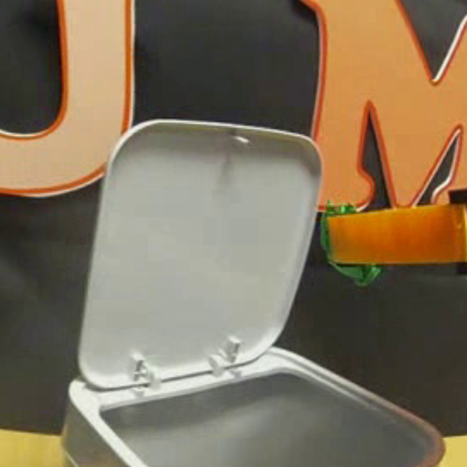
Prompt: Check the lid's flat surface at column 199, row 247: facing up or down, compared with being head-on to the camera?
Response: Down

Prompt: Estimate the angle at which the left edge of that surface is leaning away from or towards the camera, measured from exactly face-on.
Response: 40° towards

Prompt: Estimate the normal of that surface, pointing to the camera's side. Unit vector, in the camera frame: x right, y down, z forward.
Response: (0.66, 0.31, -0.69)

